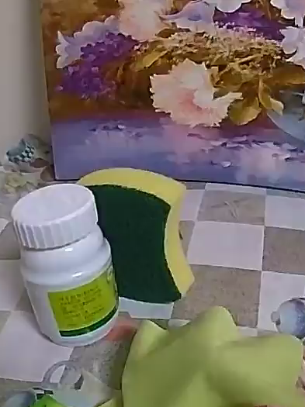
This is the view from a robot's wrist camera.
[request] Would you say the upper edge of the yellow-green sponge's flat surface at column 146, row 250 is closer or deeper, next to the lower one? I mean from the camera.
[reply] closer
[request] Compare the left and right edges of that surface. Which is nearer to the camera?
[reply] right
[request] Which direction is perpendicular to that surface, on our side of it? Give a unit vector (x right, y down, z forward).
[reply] x=-0.26, y=0.52, z=-0.81
